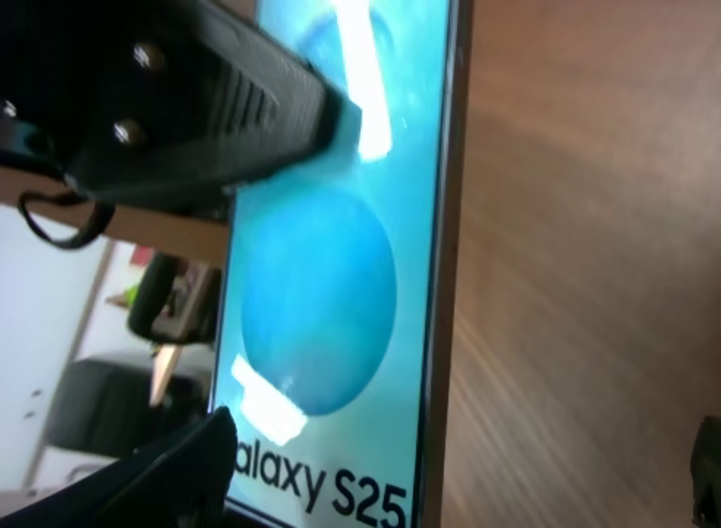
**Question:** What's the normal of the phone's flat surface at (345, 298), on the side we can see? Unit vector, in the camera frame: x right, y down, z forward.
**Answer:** (-0.68, -0.11, -0.73)

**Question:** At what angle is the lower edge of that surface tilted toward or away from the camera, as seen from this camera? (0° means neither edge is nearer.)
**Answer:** 4 deg toward

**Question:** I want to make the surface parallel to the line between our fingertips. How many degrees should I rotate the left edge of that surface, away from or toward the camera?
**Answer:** Turn it 30 deg toward the camera

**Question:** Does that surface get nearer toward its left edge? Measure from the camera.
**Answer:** Nope

